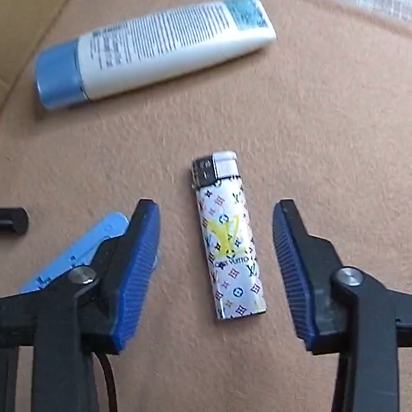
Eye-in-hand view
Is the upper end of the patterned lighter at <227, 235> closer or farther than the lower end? farther
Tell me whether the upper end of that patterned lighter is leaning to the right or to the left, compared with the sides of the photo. left
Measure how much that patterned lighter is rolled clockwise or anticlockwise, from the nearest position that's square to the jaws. anticlockwise by 13 degrees
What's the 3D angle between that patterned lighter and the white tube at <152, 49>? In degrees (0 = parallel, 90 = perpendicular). 83 degrees
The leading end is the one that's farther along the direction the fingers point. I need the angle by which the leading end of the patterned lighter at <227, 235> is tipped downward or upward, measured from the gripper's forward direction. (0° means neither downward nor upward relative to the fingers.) up by 48 degrees
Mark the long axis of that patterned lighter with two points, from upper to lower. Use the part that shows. <213, 153> and <242, 317>
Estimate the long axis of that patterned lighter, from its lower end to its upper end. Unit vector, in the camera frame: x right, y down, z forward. x=-0.16, y=-0.96, z=0.22
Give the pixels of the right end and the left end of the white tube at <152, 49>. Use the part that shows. <271, 19> and <36, 86>
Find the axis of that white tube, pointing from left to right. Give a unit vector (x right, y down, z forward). x=0.96, y=-0.29, z=0.00
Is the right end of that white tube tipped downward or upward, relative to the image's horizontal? up
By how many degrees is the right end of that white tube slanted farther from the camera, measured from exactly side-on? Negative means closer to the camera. -2
